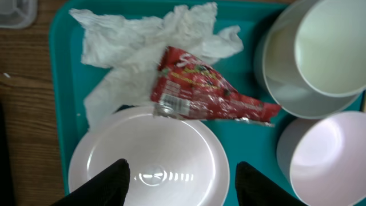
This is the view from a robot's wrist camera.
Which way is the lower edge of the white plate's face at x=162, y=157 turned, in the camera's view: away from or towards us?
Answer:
away
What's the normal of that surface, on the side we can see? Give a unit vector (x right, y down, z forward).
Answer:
[0.09, 0.16, -0.98]
